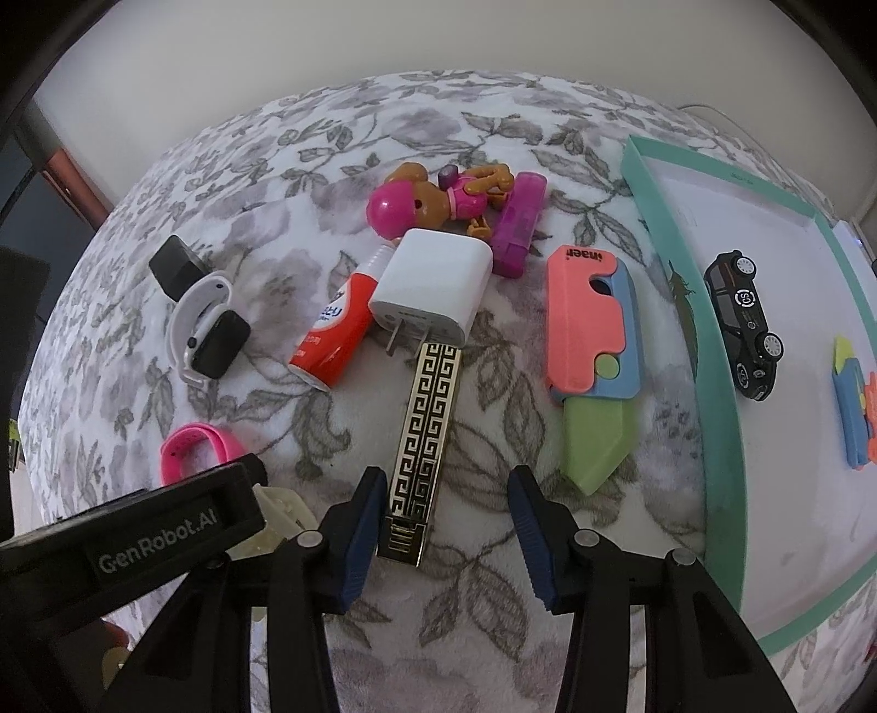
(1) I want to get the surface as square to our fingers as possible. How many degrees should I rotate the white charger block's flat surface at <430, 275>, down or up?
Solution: Turn it down by 34°
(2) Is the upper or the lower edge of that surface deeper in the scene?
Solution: Upper
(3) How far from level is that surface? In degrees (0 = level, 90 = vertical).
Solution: 2°
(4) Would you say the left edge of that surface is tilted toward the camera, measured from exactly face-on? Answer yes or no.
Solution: No
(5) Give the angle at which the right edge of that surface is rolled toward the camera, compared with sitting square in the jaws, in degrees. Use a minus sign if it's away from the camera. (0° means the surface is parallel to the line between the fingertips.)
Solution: 6
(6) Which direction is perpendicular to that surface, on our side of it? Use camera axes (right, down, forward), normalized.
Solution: (-0.11, -0.41, -0.91)
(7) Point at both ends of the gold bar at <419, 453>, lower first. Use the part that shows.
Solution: <396, 562> and <443, 344>
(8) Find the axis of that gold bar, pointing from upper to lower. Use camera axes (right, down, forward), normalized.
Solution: (-0.20, 0.91, -0.37)
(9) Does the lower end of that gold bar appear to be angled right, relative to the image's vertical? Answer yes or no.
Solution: No
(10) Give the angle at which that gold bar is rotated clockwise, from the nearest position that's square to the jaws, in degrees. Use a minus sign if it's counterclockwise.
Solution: 13
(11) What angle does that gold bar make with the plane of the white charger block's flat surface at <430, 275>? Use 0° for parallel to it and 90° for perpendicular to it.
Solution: 1°
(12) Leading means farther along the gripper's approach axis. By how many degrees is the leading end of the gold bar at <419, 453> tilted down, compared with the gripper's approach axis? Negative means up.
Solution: -58
